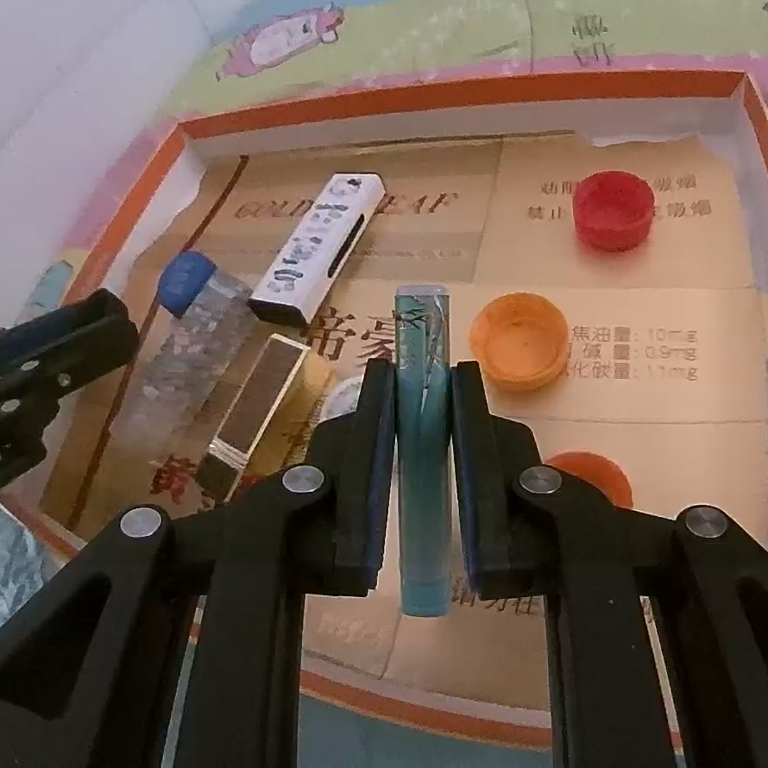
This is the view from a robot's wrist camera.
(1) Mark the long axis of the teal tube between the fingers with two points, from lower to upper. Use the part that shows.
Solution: x=425, y=616 and x=424, y=285
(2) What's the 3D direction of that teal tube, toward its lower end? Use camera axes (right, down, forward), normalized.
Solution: (-0.01, 1.00, -0.07)
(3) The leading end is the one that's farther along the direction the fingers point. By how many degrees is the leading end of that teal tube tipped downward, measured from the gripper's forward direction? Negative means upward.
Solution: -55
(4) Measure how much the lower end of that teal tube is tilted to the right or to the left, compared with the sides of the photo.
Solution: 0 degrees.
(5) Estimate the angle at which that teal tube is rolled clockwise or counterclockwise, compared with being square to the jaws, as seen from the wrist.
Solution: 0 degrees.
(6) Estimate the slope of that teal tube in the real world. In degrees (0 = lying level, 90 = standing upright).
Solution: 21 degrees.
